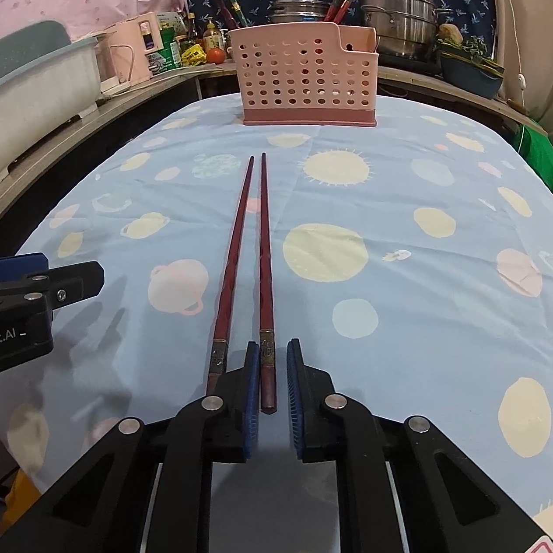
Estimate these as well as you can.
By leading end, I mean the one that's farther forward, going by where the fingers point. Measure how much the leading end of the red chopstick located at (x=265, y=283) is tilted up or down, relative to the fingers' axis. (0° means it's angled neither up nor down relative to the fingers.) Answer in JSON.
{"direction": "up", "degrees": 37}
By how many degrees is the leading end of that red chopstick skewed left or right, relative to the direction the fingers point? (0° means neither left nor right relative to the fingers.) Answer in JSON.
{"direction": "left", "degrees": 3}
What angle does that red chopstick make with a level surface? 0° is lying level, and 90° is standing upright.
1°
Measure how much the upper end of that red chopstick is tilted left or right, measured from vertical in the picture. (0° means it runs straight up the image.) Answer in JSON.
{"direction": "left", "degrees": 1}
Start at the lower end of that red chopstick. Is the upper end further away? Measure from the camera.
yep
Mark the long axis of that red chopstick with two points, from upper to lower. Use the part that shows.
(x=263, y=152) and (x=269, y=413)
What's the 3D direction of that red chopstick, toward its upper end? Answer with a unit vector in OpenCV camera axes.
(-0.04, -0.76, 0.65)
